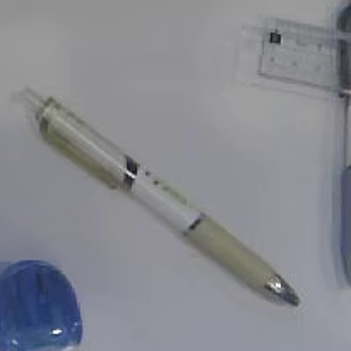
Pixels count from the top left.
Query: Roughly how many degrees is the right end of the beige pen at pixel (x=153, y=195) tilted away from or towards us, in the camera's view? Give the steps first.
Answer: Ends: right (x=298, y=304); left (x=20, y=95)
Axis, left to right (right, down, forward): (0.77, 0.63, 0.06)
Result: 4 degrees away.
